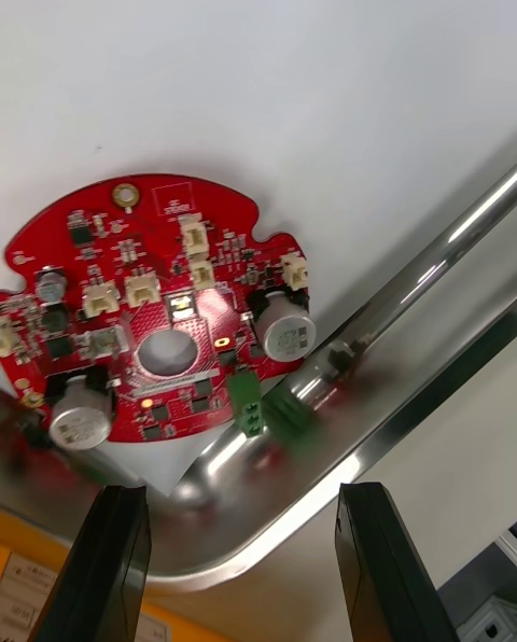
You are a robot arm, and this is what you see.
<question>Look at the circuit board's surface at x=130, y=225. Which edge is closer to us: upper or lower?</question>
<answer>upper</answer>
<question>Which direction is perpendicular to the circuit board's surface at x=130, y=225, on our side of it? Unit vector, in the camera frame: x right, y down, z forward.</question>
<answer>x=0.27, y=0.52, z=-0.81</answer>
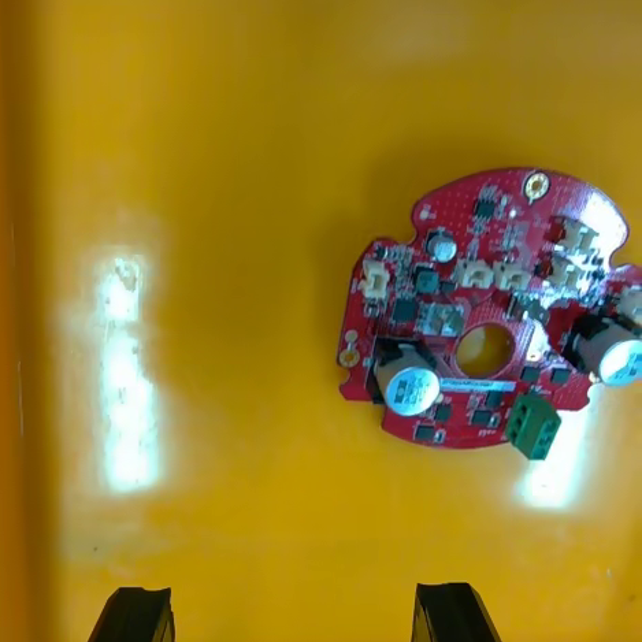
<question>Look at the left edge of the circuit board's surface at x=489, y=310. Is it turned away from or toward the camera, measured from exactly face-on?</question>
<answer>toward</answer>
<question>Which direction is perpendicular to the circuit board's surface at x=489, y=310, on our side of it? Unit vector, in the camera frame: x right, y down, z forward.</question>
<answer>x=0.16, y=0.39, z=-0.91</answer>
